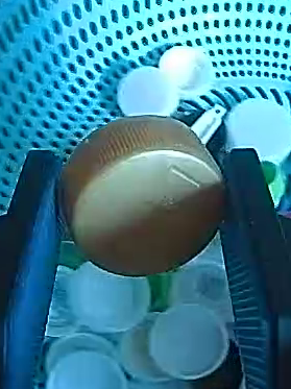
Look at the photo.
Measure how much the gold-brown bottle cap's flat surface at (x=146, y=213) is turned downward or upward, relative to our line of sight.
32 deg downward

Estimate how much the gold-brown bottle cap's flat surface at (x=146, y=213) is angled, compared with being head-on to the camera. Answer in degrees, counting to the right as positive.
10

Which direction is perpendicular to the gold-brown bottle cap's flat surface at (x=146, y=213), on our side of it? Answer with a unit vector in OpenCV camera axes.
(0.15, 0.51, -0.85)

